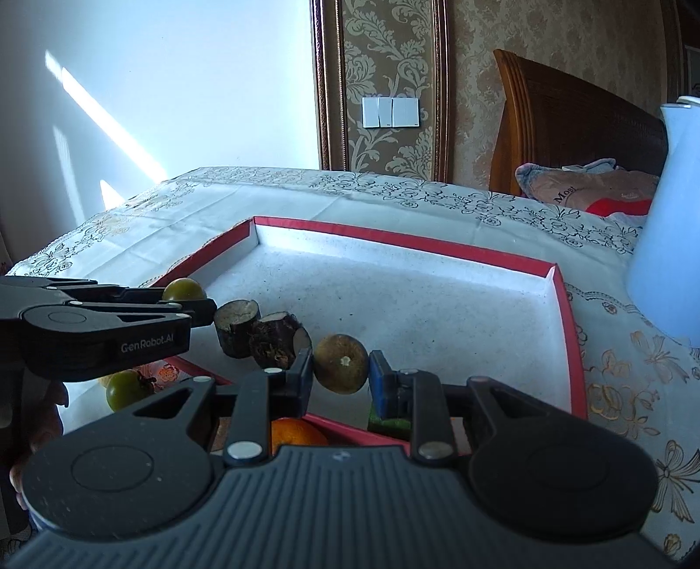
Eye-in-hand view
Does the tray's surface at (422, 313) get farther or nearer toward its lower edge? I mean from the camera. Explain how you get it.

Normal (right, down, forward): (-0.05, -0.80, -0.60)
Result: nearer

